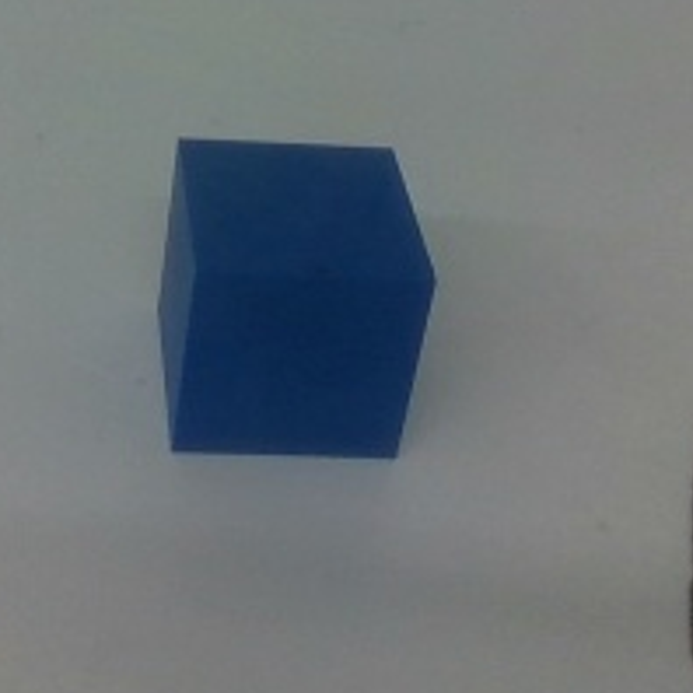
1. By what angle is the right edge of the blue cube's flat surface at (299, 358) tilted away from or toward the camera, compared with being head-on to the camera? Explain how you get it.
Normal (right, down, forward): [0.11, 0.72, -0.69]
Result: 7 degrees away.
